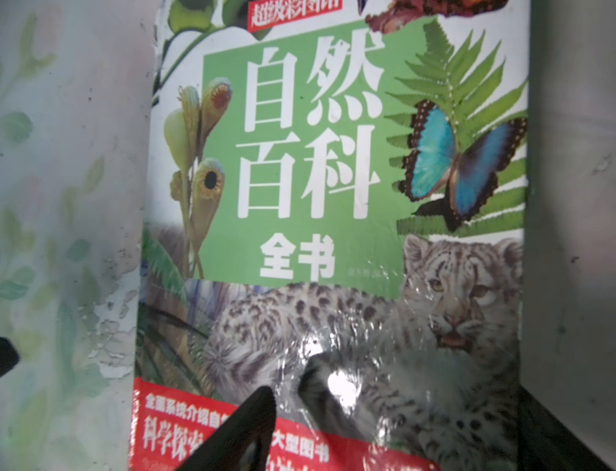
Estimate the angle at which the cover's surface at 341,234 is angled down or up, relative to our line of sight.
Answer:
6 degrees up
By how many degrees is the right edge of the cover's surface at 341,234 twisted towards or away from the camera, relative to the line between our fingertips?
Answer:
17 degrees towards
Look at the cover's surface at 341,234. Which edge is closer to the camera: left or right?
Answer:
right
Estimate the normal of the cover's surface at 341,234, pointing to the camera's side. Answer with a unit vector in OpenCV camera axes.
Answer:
x=-0.53, y=-0.09, z=-0.84
